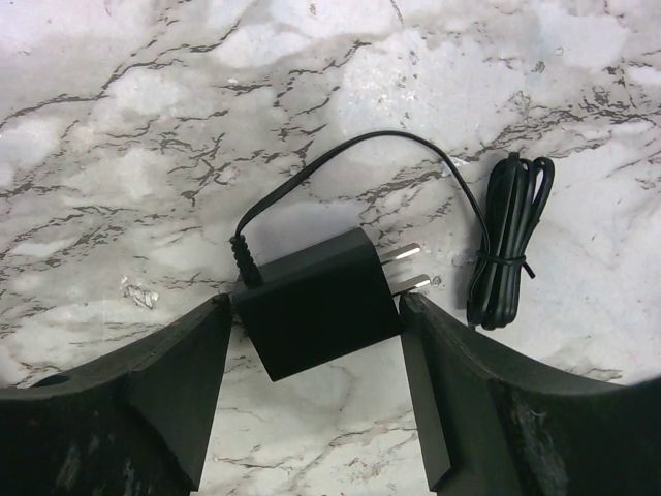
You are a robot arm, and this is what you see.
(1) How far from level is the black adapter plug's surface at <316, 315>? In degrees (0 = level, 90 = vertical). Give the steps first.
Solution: Normal (right, down, forward): x=0.08, y=0.29, z=-0.95
Up: x=0.10, y=0.28, z=-0.95
Result: 1 deg
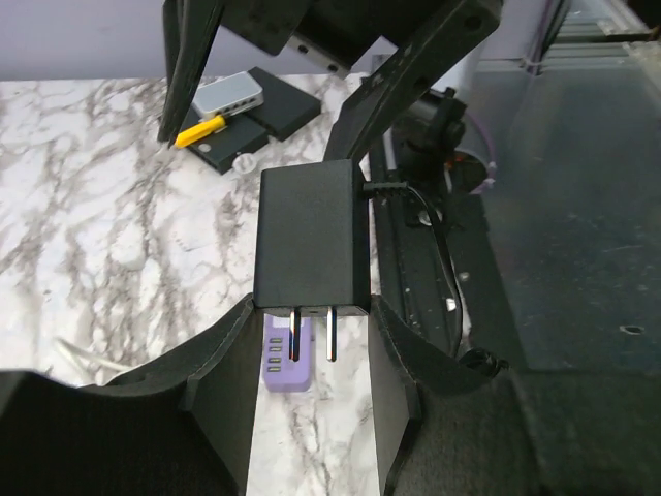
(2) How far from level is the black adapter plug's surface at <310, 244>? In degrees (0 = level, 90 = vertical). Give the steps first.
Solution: Normal (right, down, forward): x=-0.27, y=-0.26, z=-0.93
Up: x=-0.02, y=-0.57, z=-0.82
Result: 24 deg
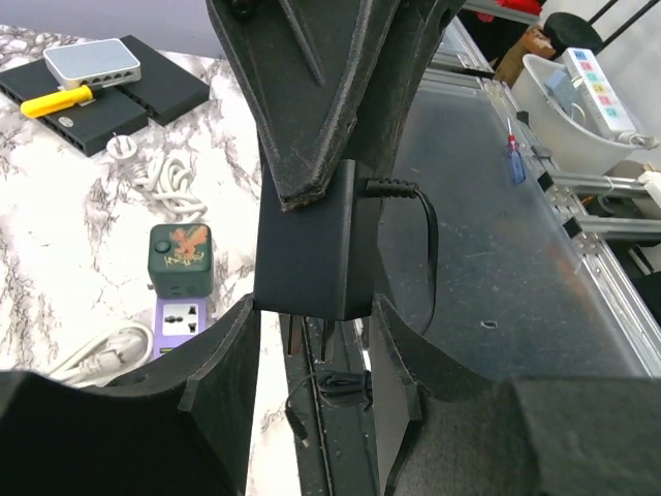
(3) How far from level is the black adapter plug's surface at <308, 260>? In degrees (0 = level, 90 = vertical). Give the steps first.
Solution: Normal (right, down, forward): x=-0.34, y=-0.16, z=-0.93
Up: x=0.28, y=-0.55, z=-0.79
Result: 44 deg
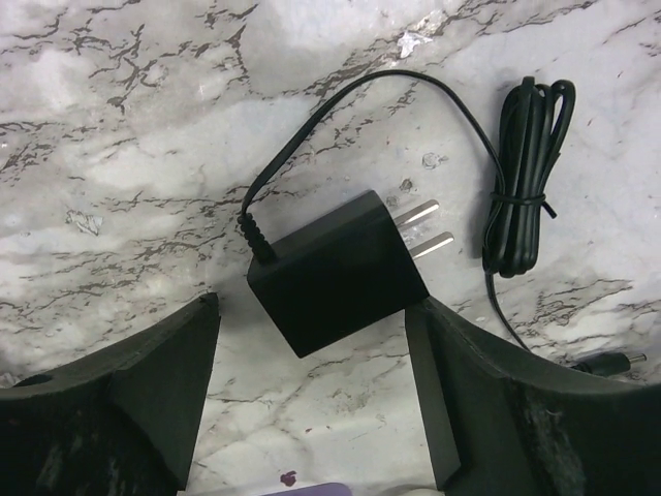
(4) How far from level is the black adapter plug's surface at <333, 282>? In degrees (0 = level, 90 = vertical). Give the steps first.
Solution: Normal (right, down, forward): x=-0.02, y=0.38, z=-0.92
Up: x=0.06, y=0.34, z=-0.94
Result: 6 deg
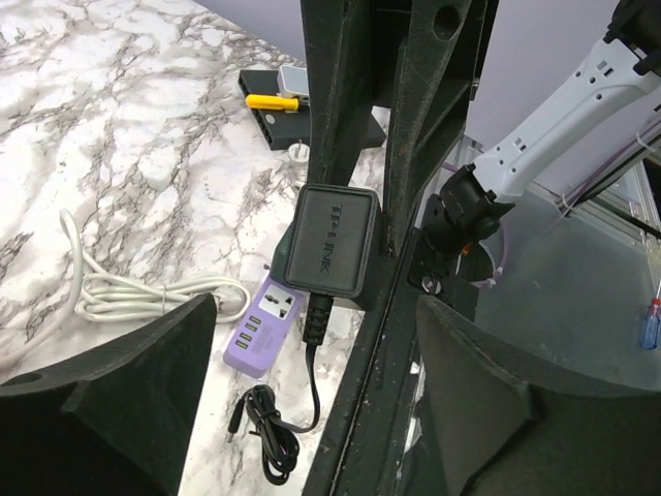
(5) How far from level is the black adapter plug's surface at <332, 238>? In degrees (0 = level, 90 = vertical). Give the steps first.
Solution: Normal (right, down, forward): x=-0.16, y=-0.25, z=-0.95
Up: x=0.34, y=-0.53, z=-0.78
Result: 35 deg
